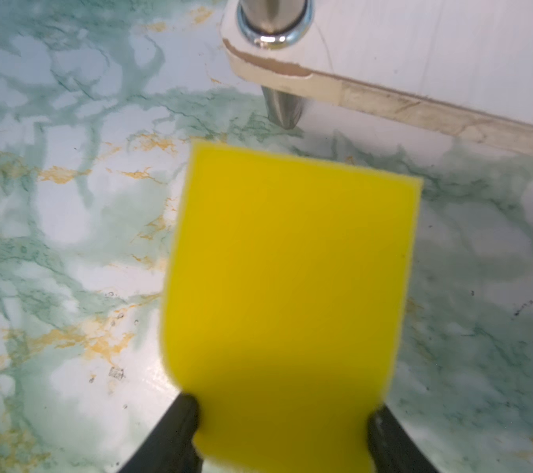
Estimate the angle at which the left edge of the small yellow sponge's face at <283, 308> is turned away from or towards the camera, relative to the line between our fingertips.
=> away from the camera by 7°
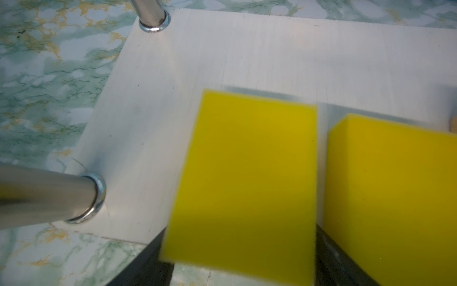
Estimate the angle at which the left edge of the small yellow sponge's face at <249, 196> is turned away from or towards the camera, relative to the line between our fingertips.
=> away from the camera by 1°
